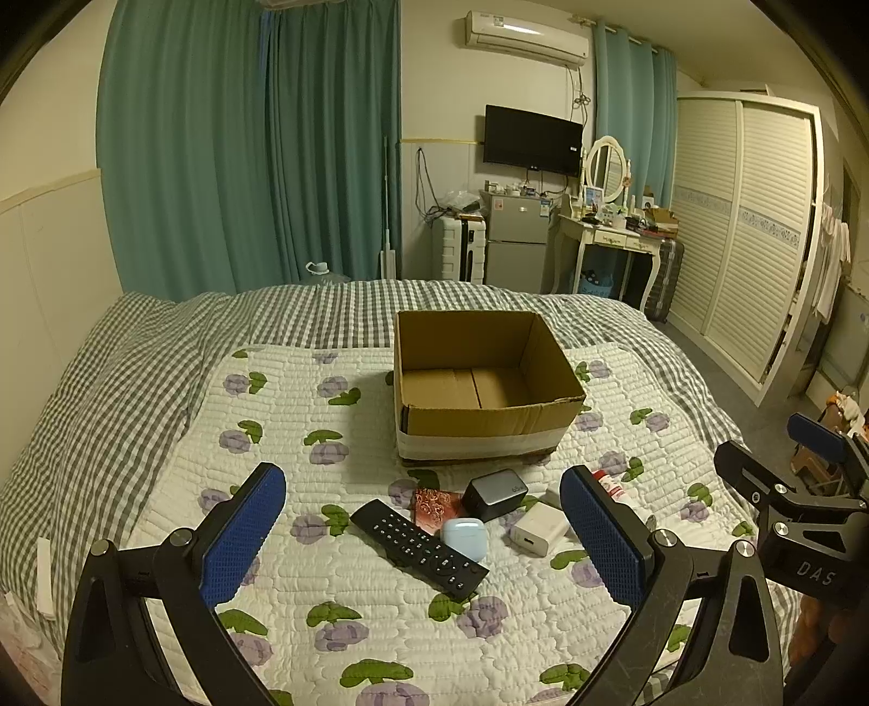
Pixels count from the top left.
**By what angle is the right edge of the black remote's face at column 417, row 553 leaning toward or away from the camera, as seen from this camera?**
0°

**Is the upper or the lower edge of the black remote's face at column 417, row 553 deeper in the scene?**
upper

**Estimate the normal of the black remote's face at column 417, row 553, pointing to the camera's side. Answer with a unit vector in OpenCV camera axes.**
[0.02, -0.92, -0.40]

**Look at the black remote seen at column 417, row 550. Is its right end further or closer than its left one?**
closer

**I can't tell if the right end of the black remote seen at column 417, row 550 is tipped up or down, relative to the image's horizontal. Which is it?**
down

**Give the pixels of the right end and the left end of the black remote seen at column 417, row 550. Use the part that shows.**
column 477, row 590 and column 359, row 505

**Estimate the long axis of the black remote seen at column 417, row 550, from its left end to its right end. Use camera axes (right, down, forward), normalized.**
[0.77, 0.26, -0.59]

